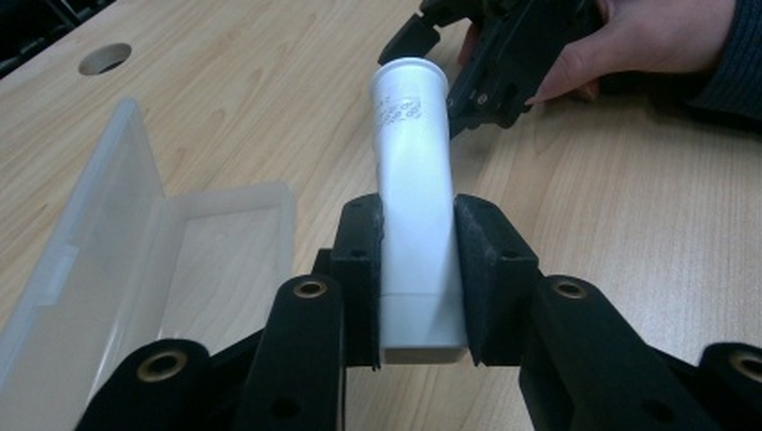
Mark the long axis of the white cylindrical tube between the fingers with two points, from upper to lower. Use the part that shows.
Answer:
(x=409, y=58) and (x=425, y=362)
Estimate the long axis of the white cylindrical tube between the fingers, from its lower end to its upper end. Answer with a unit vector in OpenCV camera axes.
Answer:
x=-0.01, y=-0.90, z=0.43
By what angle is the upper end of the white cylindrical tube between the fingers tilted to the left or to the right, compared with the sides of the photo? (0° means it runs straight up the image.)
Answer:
3 deg to the left
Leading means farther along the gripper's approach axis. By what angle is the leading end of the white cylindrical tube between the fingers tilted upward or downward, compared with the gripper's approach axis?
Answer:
47 deg upward
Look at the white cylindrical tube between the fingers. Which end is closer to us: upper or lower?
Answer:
The lower end
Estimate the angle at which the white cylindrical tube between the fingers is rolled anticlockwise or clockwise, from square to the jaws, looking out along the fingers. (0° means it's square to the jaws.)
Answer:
1 deg anticlockwise
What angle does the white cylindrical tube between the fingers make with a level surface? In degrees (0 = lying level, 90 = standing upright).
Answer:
9 deg
